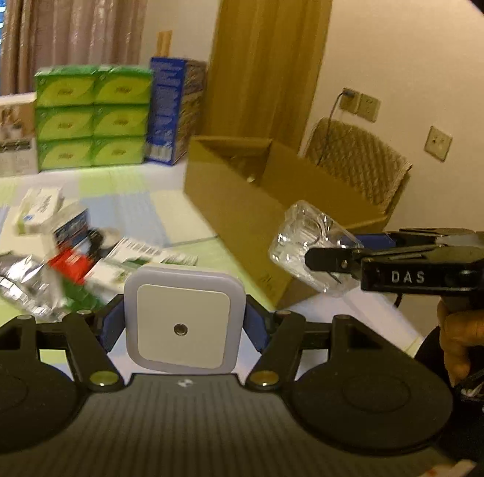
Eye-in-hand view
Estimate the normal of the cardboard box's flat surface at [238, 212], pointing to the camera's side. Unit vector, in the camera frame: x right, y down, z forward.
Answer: x=-0.82, y=0.18, z=-0.54
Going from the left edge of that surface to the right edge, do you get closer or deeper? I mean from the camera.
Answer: closer
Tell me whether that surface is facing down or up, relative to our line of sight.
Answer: down
